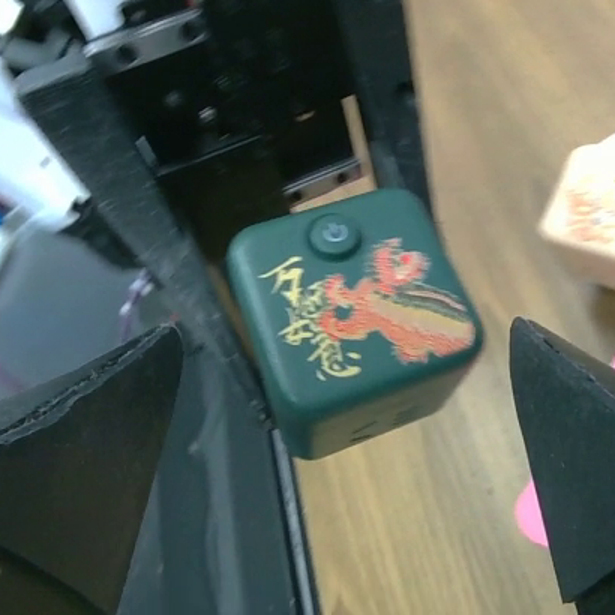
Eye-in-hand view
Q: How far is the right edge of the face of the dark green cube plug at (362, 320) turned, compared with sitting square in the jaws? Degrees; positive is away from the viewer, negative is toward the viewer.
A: 2
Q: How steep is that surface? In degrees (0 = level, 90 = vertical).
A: 35 degrees
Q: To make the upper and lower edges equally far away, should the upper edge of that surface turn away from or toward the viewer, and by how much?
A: turn it toward the viewer by 19 degrees
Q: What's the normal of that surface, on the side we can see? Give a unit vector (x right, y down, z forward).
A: [-0.06, -0.35, -0.93]
